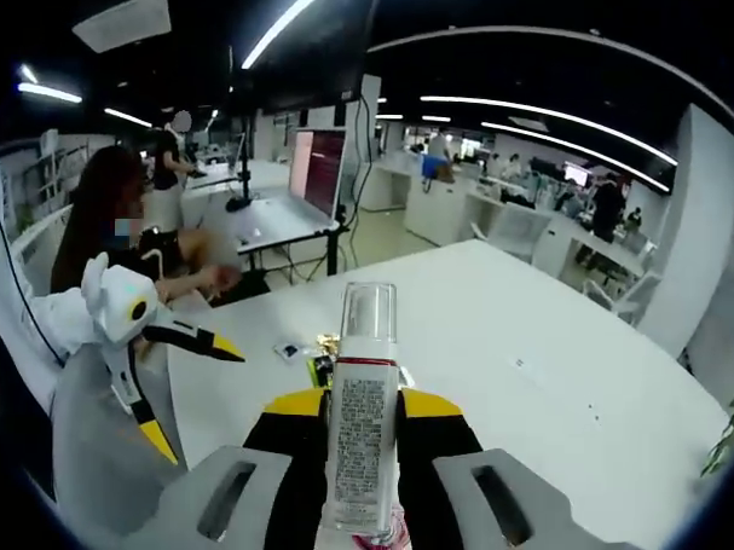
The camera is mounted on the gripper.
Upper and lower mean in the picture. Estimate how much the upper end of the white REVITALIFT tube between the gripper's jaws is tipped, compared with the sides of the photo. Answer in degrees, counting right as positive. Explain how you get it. Ends: upper (369, 283); lower (360, 535)
Result: 2
